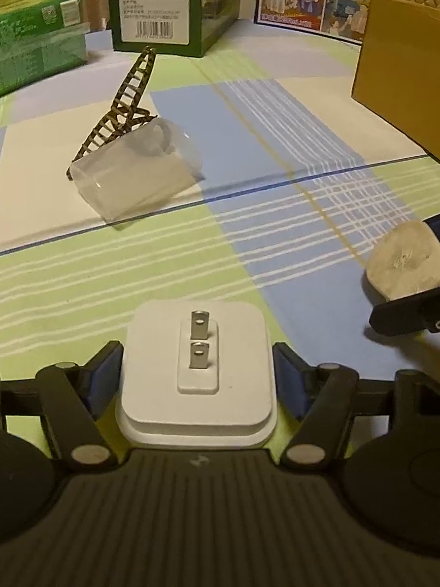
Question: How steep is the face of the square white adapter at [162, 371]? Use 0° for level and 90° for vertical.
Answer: 4°

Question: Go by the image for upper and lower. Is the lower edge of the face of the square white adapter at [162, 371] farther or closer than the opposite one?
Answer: closer

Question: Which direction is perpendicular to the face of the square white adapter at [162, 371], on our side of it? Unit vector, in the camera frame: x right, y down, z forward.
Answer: x=0.07, y=-0.61, z=-0.79

